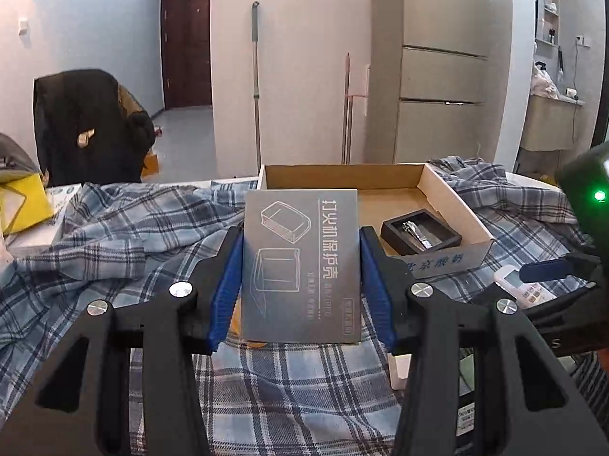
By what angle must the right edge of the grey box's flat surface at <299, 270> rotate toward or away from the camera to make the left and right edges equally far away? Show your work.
Normal (right, down, forward): (-0.02, -0.22, -0.98)
Result: turn it away from the camera by 2°
